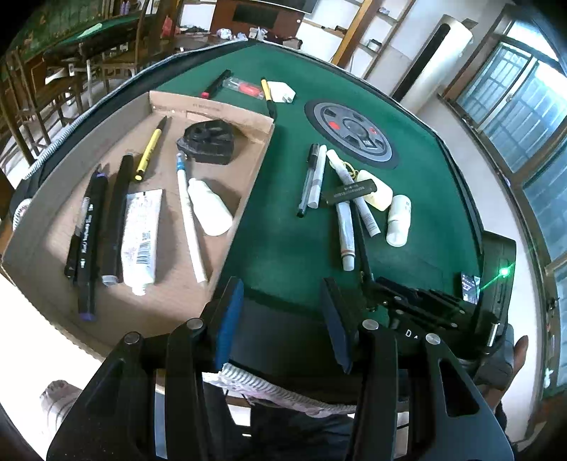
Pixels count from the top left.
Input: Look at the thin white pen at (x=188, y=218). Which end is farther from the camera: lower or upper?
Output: Upper
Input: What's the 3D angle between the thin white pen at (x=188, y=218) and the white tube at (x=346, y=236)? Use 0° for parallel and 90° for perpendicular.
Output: 26 degrees
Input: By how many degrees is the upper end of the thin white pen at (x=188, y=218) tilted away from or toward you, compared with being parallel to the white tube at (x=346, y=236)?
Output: 0 degrees
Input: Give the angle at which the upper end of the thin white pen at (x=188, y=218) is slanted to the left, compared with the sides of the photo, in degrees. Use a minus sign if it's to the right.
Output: 10
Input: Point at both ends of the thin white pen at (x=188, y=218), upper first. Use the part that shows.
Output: (x=179, y=152) and (x=202, y=282)
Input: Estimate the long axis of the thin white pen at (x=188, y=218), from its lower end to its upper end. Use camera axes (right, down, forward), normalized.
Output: [-0.36, -0.86, 0.36]
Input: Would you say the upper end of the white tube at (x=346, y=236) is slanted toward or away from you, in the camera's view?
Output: Away
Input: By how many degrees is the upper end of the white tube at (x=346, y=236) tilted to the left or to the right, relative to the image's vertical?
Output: 7 degrees left
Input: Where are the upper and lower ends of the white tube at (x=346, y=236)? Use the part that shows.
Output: (x=342, y=201) and (x=350, y=271)
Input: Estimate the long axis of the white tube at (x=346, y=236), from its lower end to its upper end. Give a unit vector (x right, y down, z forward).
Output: [0.05, -0.83, 0.55]
